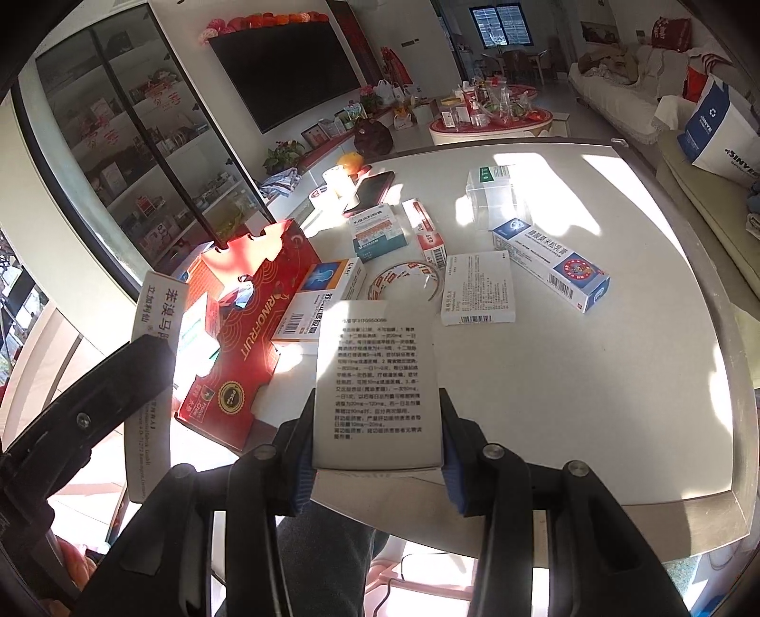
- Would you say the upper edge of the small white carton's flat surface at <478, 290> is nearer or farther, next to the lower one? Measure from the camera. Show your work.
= Normal (right, down, forward): (-0.35, -0.64, -0.69)
Result: Farther
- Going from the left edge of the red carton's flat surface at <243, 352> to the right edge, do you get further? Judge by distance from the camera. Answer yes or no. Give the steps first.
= Normal (right, down, forward): (0.92, -0.06, -0.40)
Result: Yes
